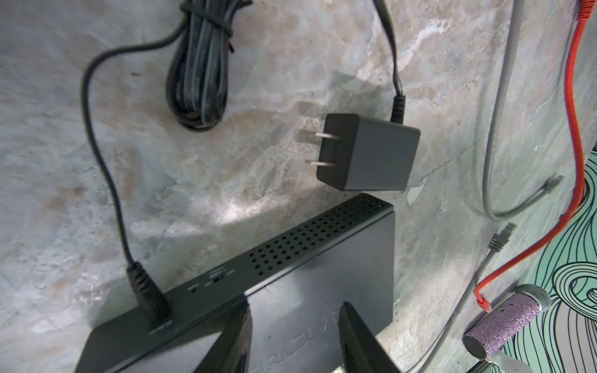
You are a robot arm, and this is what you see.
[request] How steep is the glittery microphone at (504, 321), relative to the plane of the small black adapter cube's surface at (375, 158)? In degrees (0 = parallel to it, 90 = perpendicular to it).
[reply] 2°
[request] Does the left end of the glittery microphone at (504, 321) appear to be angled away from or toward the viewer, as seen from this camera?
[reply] toward
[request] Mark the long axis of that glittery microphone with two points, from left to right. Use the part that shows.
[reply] (469, 351) and (543, 289)
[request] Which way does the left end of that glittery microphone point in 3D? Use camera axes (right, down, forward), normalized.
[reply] x=-0.90, y=0.21, z=-0.39
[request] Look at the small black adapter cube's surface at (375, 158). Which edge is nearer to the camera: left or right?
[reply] left
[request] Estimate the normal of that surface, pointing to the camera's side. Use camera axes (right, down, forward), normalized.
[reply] x=0.47, y=0.28, z=-0.84
